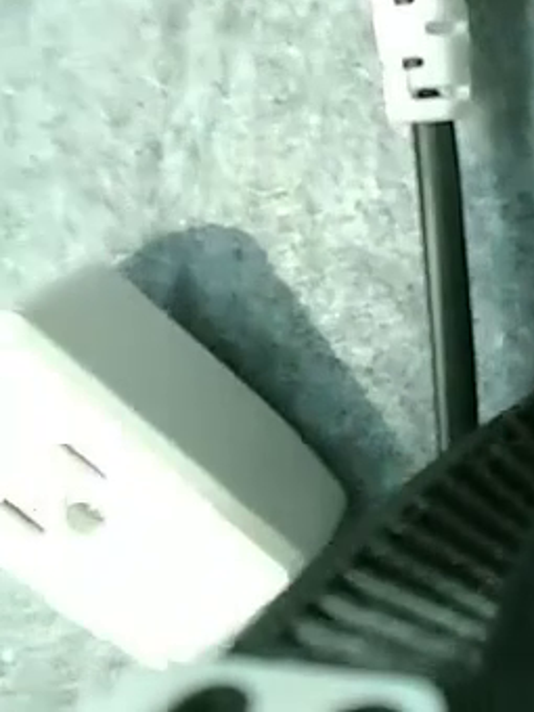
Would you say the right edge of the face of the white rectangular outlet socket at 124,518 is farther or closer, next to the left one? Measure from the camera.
closer
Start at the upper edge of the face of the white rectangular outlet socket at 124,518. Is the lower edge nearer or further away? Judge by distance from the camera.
further away
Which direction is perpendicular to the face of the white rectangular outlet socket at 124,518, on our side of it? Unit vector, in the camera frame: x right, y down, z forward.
(-0.43, 0.37, -0.82)
